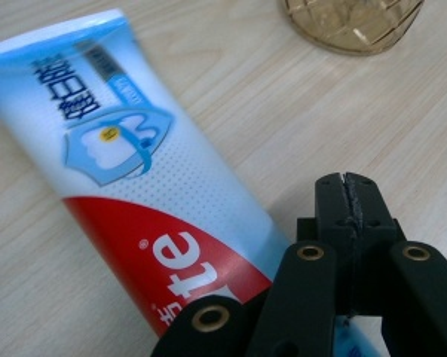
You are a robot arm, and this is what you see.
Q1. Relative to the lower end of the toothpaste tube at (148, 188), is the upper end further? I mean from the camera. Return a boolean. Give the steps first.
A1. Ends: upper (16, 37); lower (248, 302)
Axis, lower to upper (right, down, forward): [-0.63, -0.69, 0.37]
Result: true

